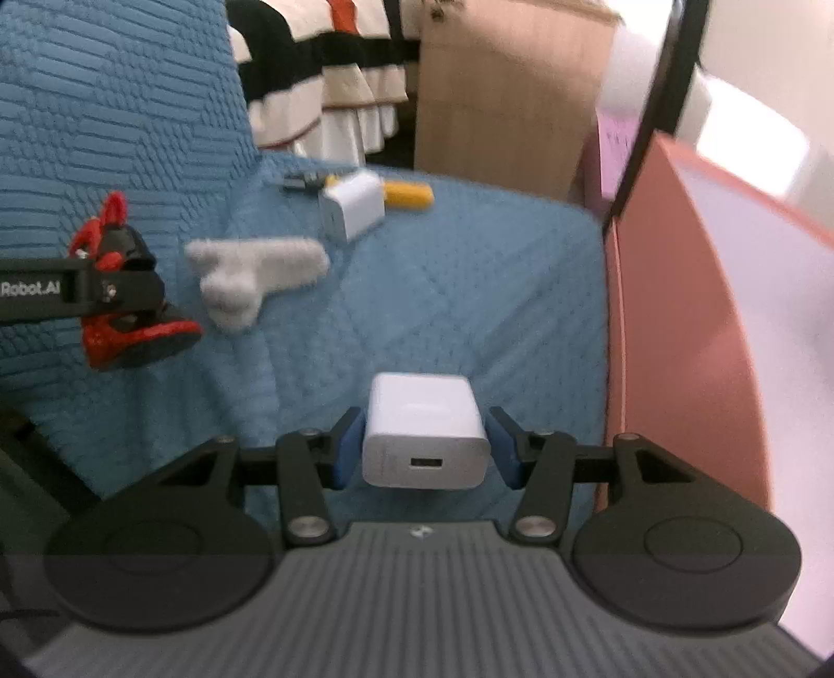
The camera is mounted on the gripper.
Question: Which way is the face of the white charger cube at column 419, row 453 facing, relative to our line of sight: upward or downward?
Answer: Downward

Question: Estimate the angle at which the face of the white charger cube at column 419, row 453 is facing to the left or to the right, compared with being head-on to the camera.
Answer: To the right by 1 degree

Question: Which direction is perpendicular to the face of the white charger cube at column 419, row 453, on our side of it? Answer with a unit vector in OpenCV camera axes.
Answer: (0.01, 0.28, -0.96)

